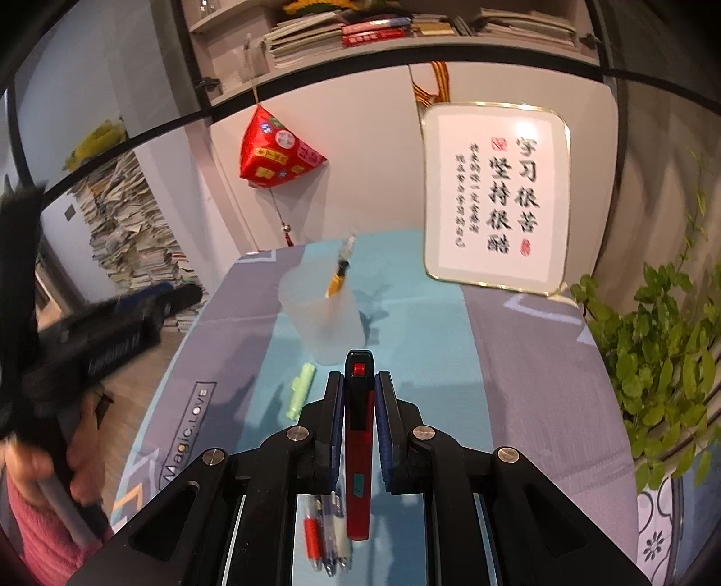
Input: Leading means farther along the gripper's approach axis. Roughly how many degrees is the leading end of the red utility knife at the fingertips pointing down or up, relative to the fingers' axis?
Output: 75 deg up
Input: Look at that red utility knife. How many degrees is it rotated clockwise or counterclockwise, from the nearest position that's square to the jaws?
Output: 0 deg
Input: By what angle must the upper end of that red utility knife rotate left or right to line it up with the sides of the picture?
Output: 0 deg
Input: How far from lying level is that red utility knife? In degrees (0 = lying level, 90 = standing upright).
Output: 45 deg
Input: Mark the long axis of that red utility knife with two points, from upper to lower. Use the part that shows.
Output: (359, 350) and (359, 540)
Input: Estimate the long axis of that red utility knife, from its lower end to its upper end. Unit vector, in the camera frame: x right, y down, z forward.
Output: [0.00, -1.00, 0.05]
